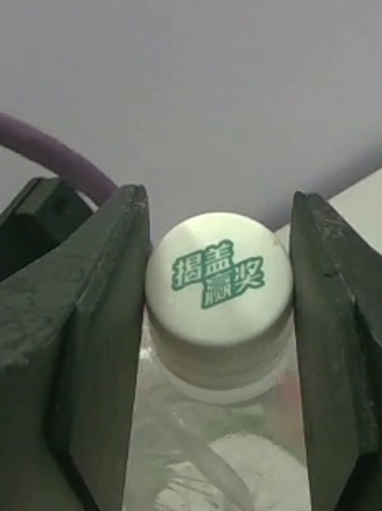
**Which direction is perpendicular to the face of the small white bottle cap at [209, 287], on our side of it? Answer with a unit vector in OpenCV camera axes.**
x=-0.16, y=-0.36, z=-0.92

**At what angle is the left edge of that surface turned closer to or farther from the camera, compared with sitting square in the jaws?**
farther by 7 degrees

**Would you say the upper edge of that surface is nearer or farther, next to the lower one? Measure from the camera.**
farther

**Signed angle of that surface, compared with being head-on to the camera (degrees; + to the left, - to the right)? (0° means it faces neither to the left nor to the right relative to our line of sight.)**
8

